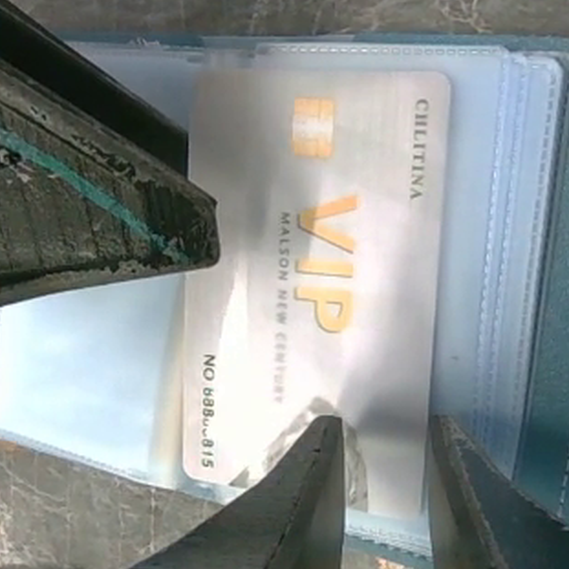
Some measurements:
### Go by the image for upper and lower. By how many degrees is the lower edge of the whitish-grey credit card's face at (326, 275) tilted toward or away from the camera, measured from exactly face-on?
Away by 4 degrees.

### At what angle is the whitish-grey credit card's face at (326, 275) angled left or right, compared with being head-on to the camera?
Left by 25 degrees.

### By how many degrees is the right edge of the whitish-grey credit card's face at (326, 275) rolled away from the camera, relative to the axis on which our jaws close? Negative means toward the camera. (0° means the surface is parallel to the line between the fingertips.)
-20

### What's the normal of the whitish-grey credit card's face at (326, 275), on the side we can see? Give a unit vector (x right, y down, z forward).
x=-0.47, y=0.07, z=-0.88

